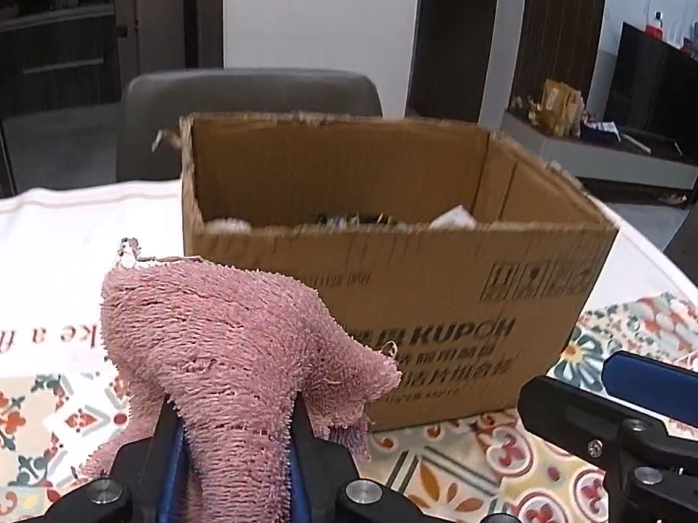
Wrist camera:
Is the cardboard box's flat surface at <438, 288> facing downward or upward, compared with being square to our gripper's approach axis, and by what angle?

23 degrees down

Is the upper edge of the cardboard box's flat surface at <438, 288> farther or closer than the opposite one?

Closer

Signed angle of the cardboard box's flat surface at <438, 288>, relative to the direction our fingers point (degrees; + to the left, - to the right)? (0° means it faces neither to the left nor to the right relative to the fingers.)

-4

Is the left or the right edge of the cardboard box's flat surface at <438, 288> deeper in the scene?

Right

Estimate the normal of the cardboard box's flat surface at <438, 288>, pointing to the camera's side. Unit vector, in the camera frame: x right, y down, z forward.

[0.27, 0.58, -0.77]

